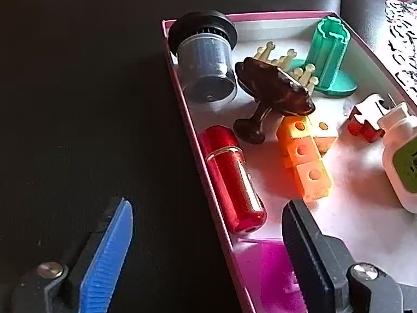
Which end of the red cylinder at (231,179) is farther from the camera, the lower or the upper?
Upper
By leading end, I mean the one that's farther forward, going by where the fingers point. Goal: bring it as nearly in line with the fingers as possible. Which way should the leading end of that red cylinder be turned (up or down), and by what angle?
Turn it down by 37 degrees
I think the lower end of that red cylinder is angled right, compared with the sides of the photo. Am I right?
Yes
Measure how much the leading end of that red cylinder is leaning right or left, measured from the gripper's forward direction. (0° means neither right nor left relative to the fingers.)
Left by 17 degrees
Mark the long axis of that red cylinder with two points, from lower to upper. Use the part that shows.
(248,232) and (213,125)
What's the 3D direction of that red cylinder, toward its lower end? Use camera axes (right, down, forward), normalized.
[0.25, 0.84, -0.49]
